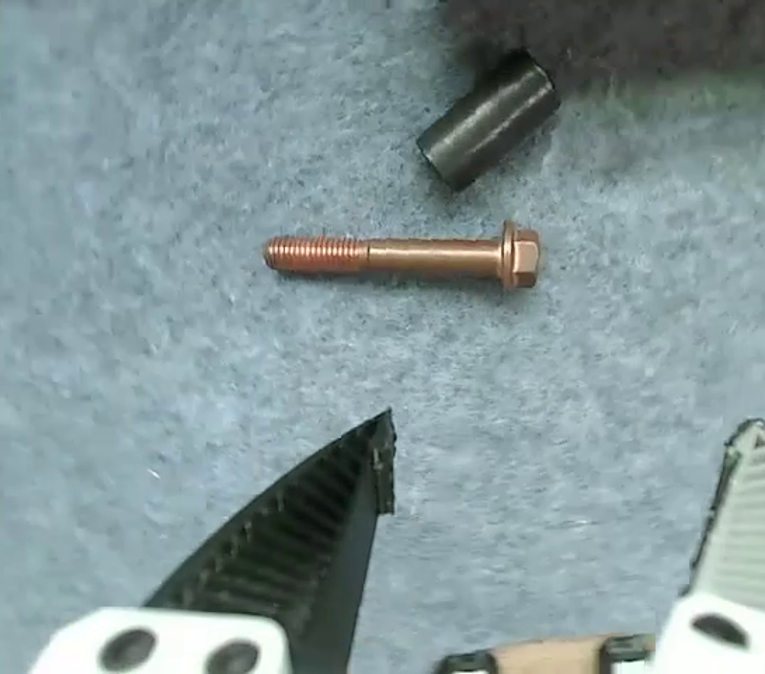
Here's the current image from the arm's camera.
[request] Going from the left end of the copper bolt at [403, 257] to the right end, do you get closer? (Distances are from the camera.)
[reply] Yes.
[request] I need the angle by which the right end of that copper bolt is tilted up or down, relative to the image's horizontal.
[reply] 1° down.
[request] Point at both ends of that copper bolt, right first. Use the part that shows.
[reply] [539, 260] and [264, 253]
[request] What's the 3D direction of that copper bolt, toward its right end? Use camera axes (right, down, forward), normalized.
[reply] x=0.97, y=0.05, z=-0.26
